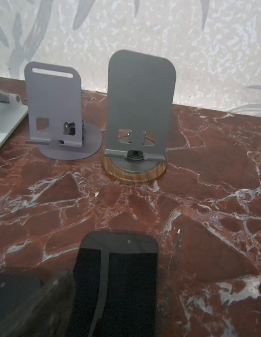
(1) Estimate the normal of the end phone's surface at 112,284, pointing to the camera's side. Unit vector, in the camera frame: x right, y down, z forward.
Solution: x=-0.01, y=-0.68, z=-0.73
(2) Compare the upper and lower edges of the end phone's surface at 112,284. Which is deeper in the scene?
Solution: upper
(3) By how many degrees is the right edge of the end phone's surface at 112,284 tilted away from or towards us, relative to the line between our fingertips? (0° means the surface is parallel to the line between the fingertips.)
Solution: away by 7°
